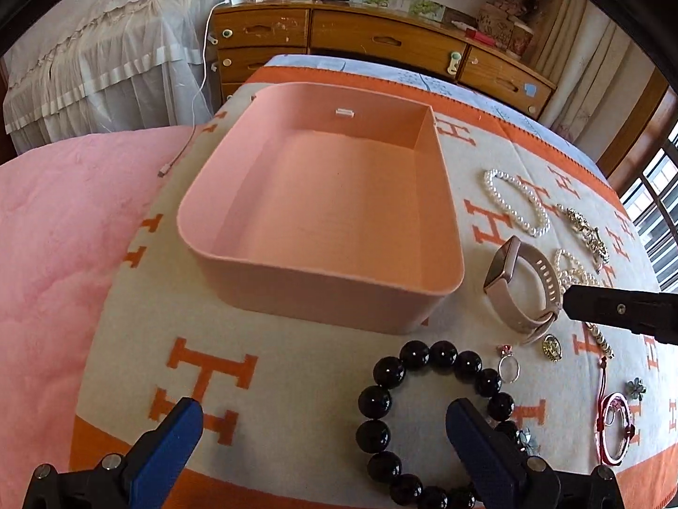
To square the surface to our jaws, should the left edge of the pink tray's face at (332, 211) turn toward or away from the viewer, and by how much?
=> Turn it 3 deg away from the viewer.
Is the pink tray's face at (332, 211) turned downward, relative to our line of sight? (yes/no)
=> No.
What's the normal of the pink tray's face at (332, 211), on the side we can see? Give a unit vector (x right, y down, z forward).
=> x=0.12, y=-0.57, z=-0.81
